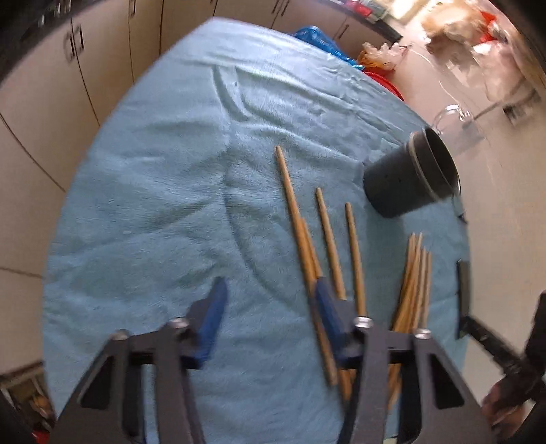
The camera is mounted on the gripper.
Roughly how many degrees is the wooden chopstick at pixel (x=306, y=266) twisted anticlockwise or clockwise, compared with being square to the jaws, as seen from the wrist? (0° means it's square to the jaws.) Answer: Anticlockwise by 14°
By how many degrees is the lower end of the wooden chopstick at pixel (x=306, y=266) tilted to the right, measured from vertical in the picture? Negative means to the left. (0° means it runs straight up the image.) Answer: 13
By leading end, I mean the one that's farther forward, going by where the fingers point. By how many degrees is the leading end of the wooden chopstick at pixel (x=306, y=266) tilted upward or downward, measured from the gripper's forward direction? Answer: Upward by 63°
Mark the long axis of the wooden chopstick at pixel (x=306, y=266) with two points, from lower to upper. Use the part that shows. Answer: (x=330, y=385) and (x=276, y=145)
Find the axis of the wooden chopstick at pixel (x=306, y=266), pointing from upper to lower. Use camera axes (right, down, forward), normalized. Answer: [0.21, 0.95, -0.21]
